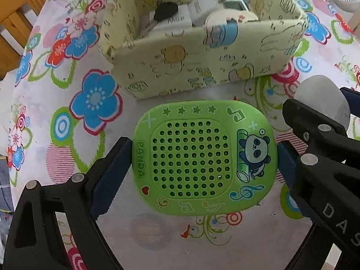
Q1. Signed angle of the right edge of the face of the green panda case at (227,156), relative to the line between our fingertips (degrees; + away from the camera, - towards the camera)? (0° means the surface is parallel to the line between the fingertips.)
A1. -1

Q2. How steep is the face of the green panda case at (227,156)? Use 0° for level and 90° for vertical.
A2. 6°

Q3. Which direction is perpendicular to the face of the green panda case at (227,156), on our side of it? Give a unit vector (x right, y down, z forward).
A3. x=-0.13, y=-0.12, z=-0.98

